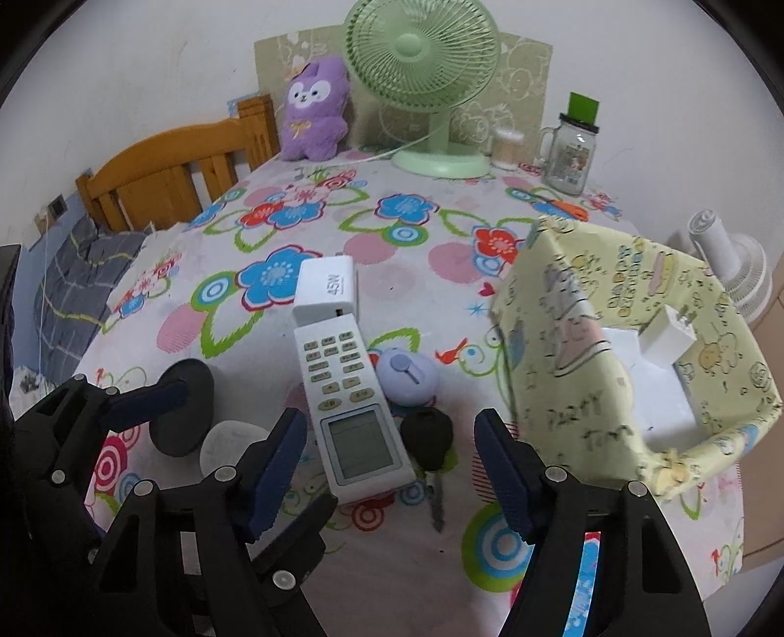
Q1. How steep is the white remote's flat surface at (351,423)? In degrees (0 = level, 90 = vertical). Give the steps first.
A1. Normal (right, down, forward): x=0.01, y=-0.66, z=-0.75
Up: x=0.00, y=-0.67, z=-0.74
Result: 1 degree.

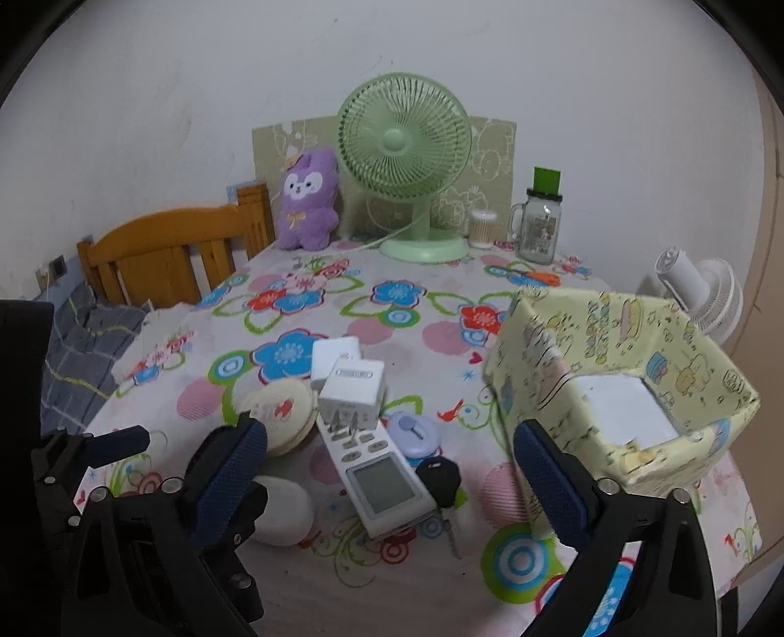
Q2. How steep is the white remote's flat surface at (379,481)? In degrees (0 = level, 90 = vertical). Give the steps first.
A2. Normal (right, down, forward): x=0.00, y=-0.85, z=-0.53
Up: x=-0.01, y=-0.85, z=-0.52
Result: 1 degree.

